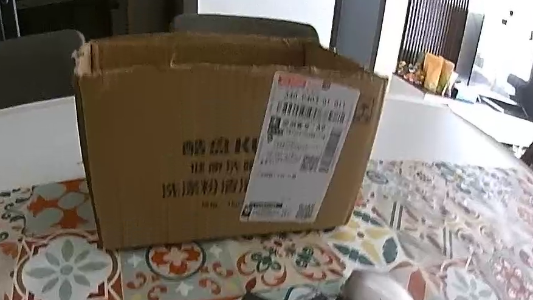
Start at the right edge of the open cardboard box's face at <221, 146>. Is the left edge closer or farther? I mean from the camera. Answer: Closer
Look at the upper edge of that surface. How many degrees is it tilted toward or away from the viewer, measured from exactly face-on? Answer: Toward the viewer by 27 degrees
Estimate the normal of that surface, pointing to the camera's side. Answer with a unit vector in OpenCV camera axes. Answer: [0.35, 0.46, -0.82]
